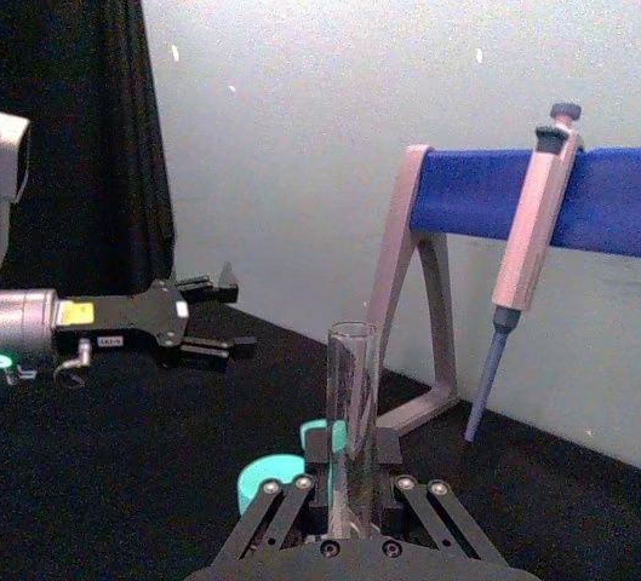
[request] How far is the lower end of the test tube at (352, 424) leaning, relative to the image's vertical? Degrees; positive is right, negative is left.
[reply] -2
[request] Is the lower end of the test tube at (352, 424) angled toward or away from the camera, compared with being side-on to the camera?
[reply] Away
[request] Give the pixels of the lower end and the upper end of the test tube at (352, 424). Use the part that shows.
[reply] (349, 538) and (355, 322)
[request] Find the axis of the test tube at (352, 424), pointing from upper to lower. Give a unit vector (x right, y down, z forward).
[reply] x=-0.02, y=0.99, z=0.16
